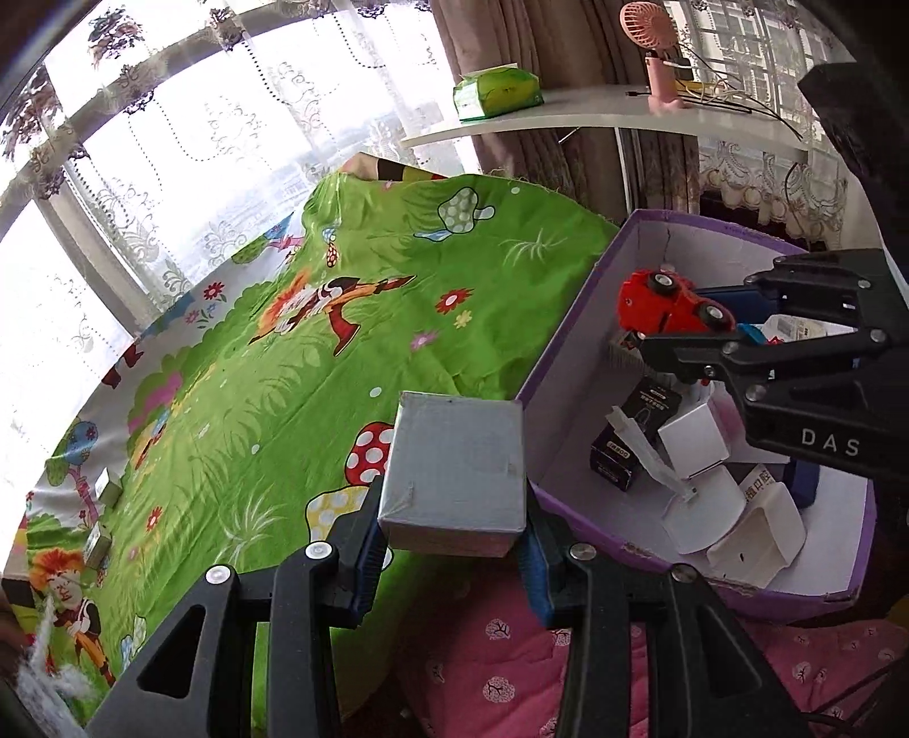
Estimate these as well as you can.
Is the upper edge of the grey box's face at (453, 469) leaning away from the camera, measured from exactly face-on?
Yep

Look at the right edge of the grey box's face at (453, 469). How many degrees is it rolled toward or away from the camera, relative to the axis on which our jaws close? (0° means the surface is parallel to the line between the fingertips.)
Away by 1 degree

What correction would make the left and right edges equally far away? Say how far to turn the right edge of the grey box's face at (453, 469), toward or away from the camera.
Turn it toward the camera by 3 degrees

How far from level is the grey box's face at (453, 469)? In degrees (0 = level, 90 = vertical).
23 degrees

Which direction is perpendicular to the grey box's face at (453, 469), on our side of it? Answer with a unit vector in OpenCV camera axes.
x=0.05, y=-0.63, z=-0.78

